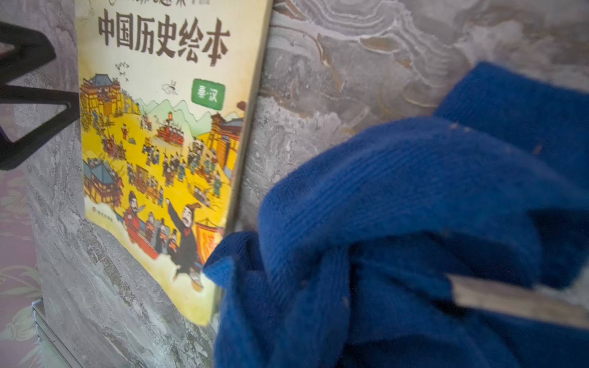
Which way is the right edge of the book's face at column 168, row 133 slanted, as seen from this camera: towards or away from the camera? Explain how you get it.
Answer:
Normal (right, down, forward): [-0.43, 0.14, -0.89]
Result: towards
